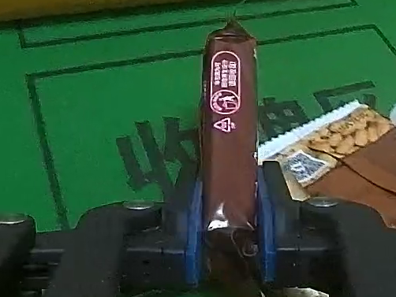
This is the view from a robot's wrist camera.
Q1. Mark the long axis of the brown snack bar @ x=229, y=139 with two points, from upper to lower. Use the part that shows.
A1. x=230, y=20 and x=228, y=257

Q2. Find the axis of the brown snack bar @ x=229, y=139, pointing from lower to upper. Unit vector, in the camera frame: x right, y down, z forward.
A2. [0.04, -0.86, 0.51]

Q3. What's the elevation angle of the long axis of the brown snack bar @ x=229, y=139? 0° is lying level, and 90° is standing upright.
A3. 7 degrees

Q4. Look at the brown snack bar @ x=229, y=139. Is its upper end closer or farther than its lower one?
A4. farther

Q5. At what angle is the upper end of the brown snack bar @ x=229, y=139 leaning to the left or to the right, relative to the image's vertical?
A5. 1 degree right

